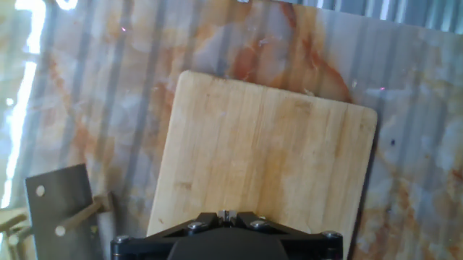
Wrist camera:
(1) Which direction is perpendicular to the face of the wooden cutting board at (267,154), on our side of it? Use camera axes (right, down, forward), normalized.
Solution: [0.05, 0.05, -1.00]
